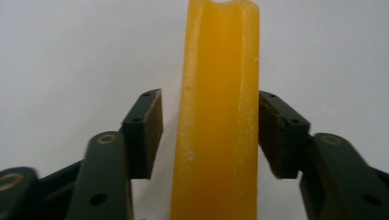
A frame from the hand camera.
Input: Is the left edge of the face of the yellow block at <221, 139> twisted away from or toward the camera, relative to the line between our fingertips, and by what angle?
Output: Toward by 1 degree
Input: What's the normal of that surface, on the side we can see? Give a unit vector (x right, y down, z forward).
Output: (0.02, -0.23, -0.97)
